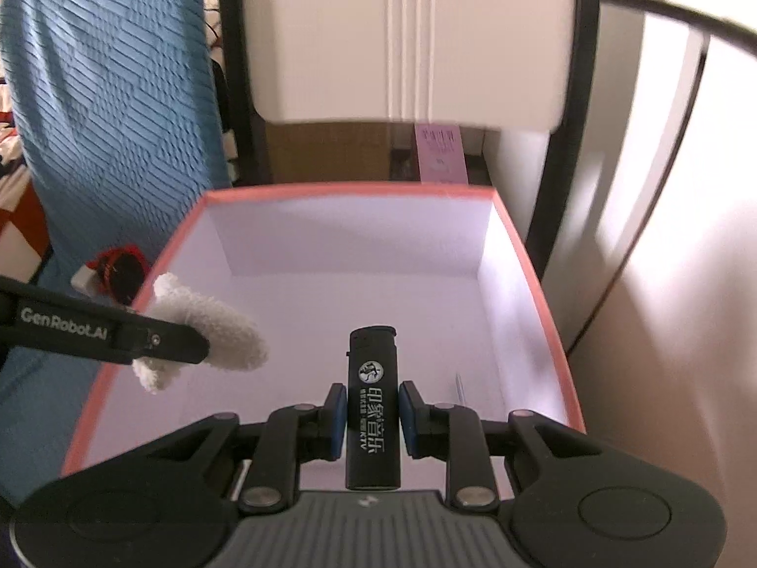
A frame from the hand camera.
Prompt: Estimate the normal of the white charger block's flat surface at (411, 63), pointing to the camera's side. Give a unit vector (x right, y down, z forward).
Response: [-0.06, 0.64, -0.76]

